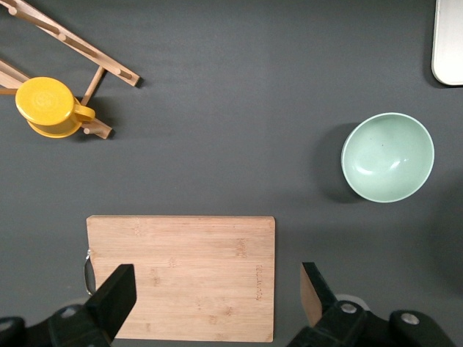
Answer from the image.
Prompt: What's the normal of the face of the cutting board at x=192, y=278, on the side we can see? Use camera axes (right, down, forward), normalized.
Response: (-0.07, 0.17, -0.98)

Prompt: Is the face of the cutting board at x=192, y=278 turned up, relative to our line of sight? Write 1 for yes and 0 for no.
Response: 0

